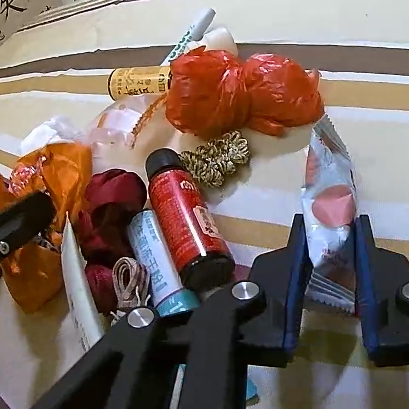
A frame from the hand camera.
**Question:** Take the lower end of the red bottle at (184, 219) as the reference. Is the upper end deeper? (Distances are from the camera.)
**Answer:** yes

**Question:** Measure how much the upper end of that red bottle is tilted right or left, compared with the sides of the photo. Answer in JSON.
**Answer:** {"direction": "left", "degrees": 23}

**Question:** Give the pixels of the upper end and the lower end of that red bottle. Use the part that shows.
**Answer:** (157, 149) and (215, 287)

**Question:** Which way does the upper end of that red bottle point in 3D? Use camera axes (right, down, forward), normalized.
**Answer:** [-0.34, -0.70, 0.62]

